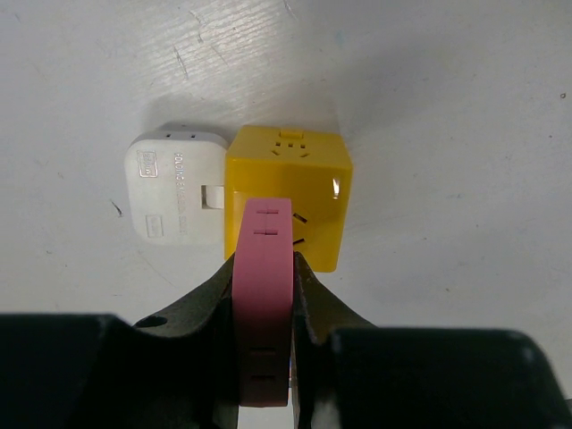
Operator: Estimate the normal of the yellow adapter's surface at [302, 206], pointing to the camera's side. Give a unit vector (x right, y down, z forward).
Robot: [0.01, 0.43, -0.90]
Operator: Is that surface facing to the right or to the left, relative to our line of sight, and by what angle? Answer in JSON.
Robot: {"direction": "right", "degrees": 3}
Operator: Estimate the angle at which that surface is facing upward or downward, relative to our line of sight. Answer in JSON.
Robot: {"direction": "down", "degrees": 24}
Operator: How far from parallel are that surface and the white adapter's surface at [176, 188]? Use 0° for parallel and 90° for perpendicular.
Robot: 3°
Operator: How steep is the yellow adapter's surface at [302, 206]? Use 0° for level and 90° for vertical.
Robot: 3°
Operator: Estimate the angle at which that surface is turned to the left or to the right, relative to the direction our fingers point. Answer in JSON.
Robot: {"direction": "right", "degrees": 1}
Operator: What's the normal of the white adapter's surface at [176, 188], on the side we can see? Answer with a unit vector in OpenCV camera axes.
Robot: [0.06, 0.46, -0.89]
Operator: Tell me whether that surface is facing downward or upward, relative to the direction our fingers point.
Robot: up
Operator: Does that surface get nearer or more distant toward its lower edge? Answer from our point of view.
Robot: more distant
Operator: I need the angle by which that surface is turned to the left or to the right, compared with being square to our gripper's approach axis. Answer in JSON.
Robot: {"direction": "right", "degrees": 4}
